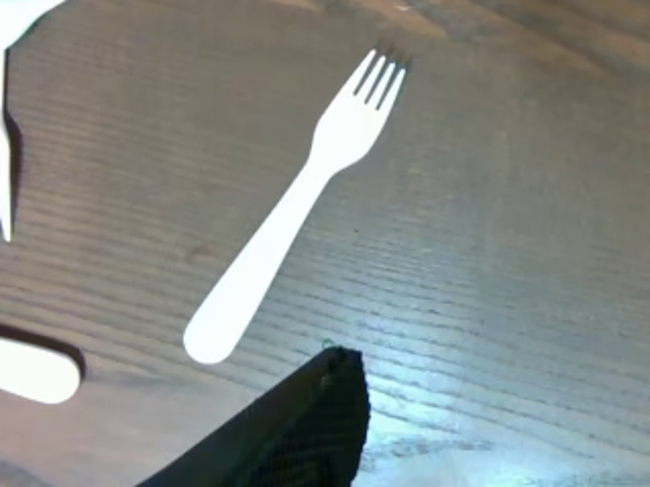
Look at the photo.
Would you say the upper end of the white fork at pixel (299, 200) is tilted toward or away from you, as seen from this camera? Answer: Toward
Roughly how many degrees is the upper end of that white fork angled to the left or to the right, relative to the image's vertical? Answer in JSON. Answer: {"direction": "right", "degrees": 34}
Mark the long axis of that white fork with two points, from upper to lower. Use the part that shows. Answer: (393, 59) and (194, 359)
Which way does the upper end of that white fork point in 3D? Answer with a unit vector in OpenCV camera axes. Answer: [0.52, -0.82, -0.24]
